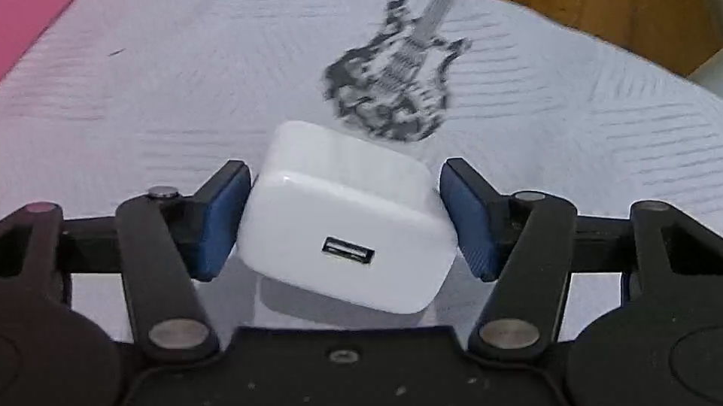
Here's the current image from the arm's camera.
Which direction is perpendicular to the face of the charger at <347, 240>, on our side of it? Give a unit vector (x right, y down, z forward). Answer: x=-0.03, y=0.40, z=-0.92
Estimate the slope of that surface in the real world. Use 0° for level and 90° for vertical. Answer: 47 degrees
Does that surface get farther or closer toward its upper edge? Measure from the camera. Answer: closer
